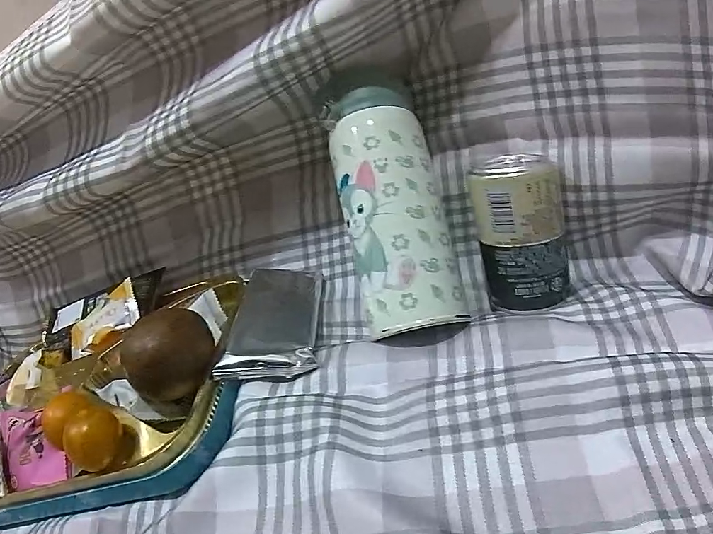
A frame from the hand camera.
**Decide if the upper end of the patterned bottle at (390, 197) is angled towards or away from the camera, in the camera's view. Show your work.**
Ends: upper (357, 66); lower (422, 332)
Axis, lower to upper (right, down, forward): (-0.21, -0.95, 0.24)
Result: away from the camera

